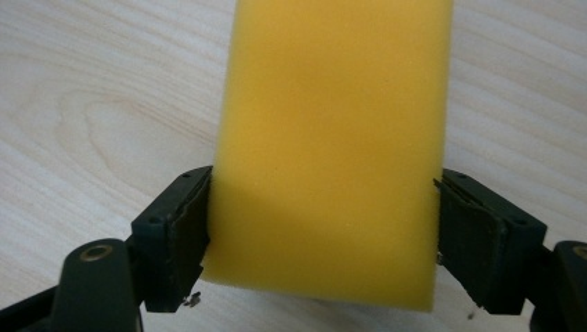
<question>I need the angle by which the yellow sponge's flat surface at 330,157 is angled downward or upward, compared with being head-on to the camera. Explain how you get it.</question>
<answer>Normal (right, down, forward): (-0.05, -0.09, -1.00)
Result: 7 degrees up</answer>
